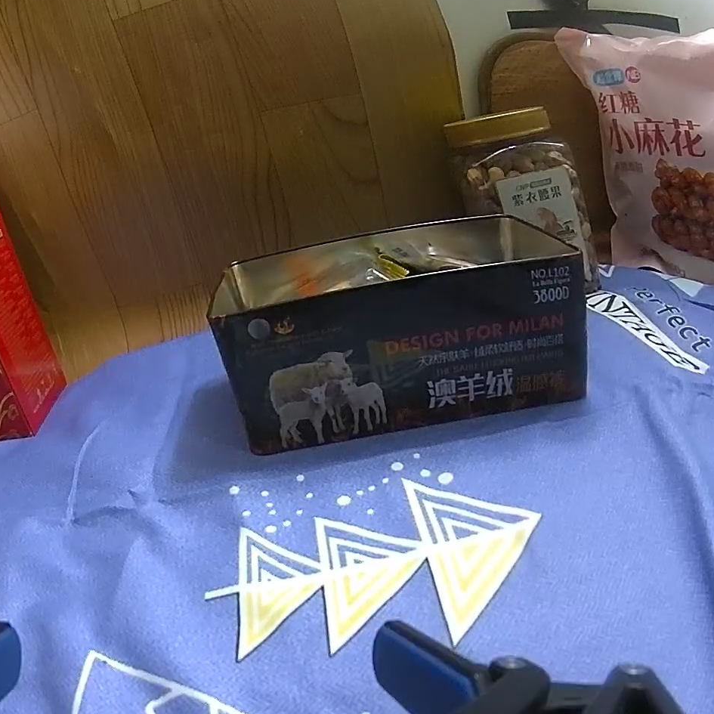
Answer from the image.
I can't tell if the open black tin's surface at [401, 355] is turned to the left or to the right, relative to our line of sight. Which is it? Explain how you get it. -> Normal (right, down, forward): x=0.11, y=0.39, z=-0.91
Result: Right.
